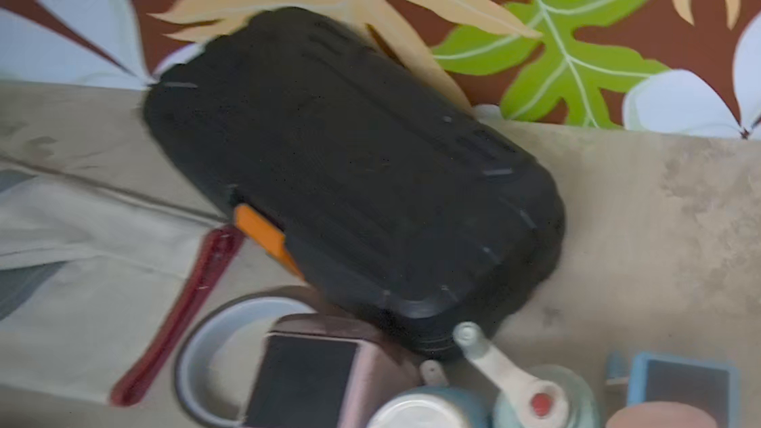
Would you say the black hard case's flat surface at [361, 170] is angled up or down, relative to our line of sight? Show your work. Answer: Normal (right, down, forward): (-0.33, -0.63, -0.70)
Result: Up.
